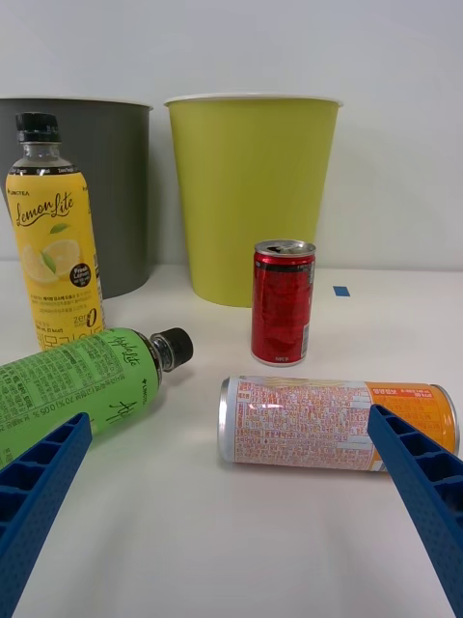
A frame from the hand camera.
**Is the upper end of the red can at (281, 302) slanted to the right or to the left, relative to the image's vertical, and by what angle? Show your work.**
Ends: upper (285, 239); lower (277, 365)
Result: 4° right.

